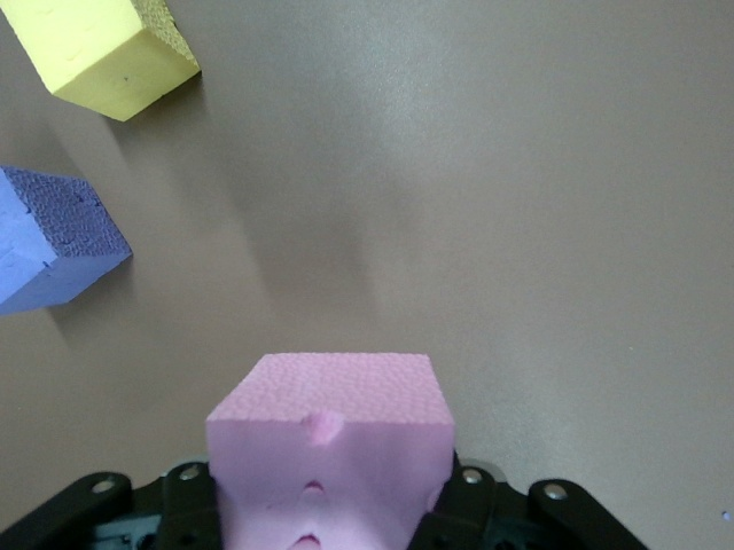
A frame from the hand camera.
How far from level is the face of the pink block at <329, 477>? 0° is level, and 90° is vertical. 8°.
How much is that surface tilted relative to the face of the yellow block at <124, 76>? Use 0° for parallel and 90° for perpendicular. 90°.
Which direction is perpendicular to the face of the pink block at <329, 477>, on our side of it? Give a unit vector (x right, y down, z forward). x=0.01, y=0.02, z=-1.00
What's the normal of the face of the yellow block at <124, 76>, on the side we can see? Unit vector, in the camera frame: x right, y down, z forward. x=0.49, y=0.87, z=0.02
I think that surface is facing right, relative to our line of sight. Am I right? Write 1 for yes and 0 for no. 1
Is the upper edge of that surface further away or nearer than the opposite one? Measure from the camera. Nearer.
